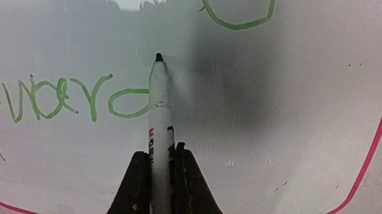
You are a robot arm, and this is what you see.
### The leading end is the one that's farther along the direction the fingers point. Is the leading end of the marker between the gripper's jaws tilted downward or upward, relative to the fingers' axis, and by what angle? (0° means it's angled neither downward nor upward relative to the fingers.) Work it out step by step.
Ends: upper (x=158, y=53); lower (x=164, y=213)
Axis, lower to upper (right, down, forward): [-0.12, -0.70, 0.70]
Fingers: [-0.09, -0.69, 0.72]
Result: 1 degree up

